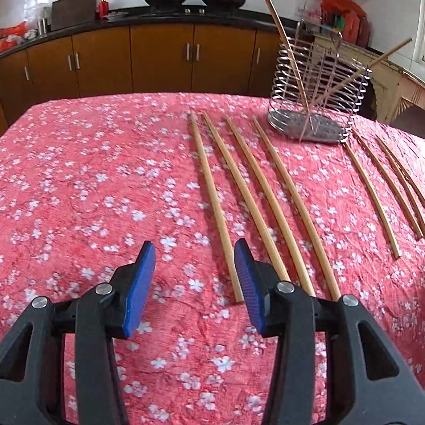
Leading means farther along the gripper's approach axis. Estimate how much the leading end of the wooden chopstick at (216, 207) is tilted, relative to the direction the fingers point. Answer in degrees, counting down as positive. -30
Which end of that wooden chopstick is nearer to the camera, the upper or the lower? The lower end
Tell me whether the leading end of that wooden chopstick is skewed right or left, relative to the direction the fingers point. Left
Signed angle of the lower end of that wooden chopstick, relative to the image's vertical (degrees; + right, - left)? 15
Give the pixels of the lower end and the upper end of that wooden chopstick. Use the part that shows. (240, 302) and (190, 113)
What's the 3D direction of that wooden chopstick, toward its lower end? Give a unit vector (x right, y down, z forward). (0.19, 0.77, -0.60)
